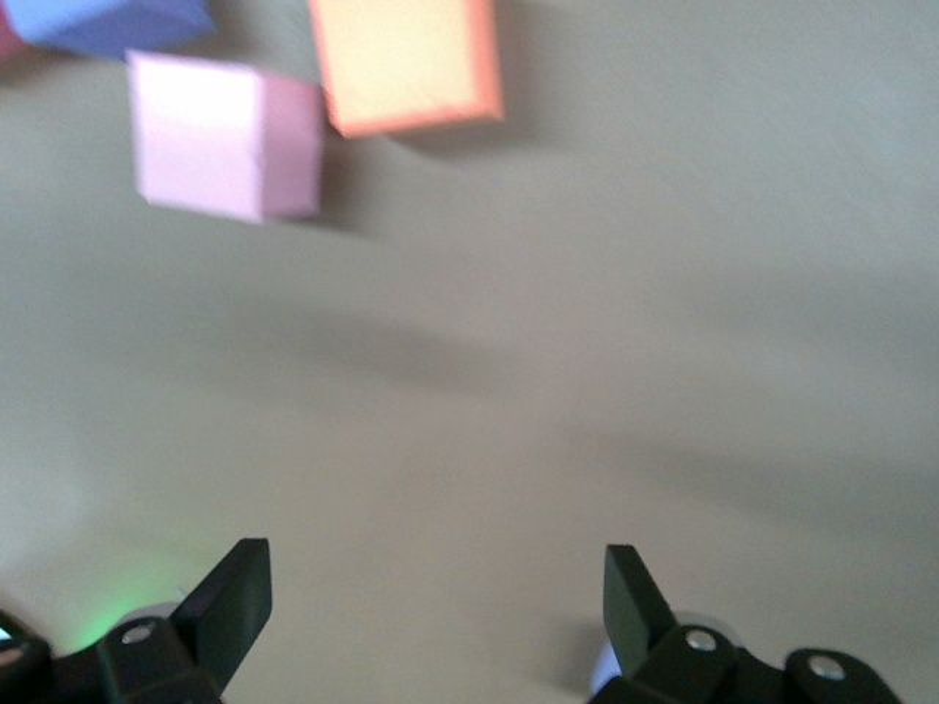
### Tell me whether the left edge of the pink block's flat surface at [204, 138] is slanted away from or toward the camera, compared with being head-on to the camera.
Away.

